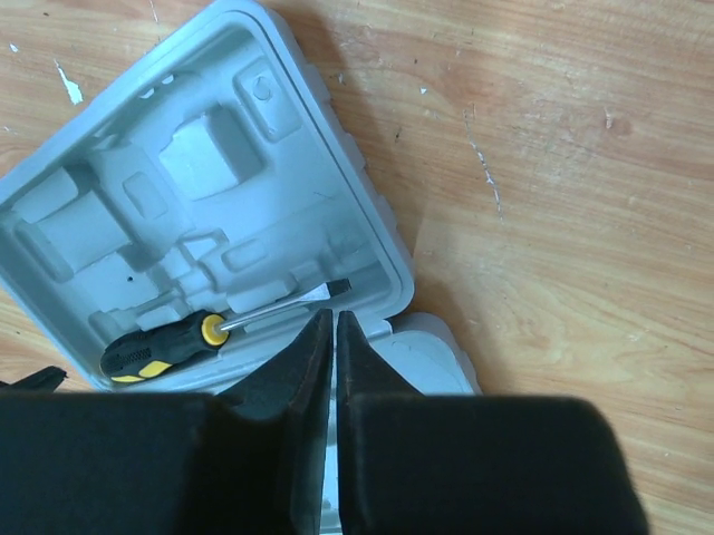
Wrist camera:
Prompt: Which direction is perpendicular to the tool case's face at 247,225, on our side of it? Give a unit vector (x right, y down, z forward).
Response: (-0.23, 0.46, -0.86)

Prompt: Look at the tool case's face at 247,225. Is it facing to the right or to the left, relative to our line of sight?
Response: to the left

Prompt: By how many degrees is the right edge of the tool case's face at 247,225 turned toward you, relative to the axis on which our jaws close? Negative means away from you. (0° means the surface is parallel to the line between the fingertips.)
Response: 14

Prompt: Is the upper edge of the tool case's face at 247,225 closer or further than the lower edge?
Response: closer

